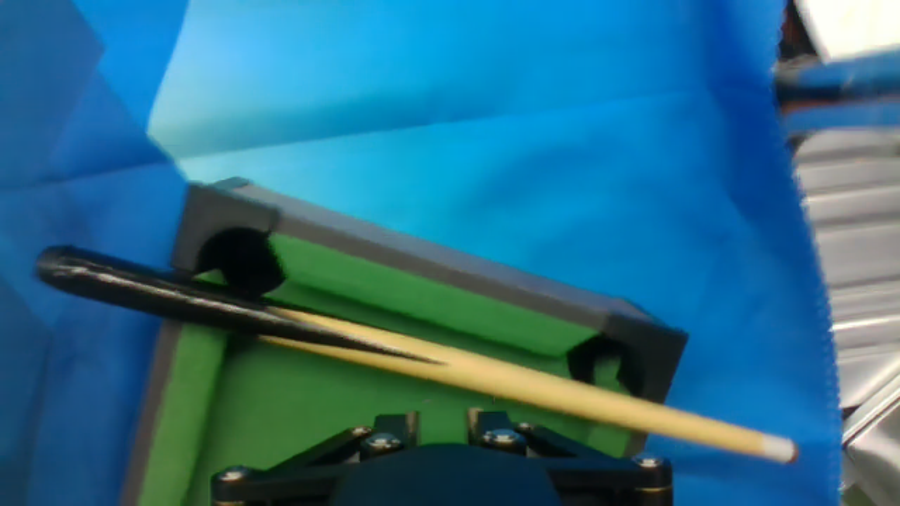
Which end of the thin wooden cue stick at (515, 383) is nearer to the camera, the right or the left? left
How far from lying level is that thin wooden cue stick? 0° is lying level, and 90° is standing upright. 1°
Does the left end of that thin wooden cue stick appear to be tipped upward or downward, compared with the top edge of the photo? up
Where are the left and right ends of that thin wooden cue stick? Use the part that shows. (265, 320) and (797, 455)
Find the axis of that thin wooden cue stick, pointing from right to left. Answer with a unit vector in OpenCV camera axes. (-0.96, -0.27, -0.12)
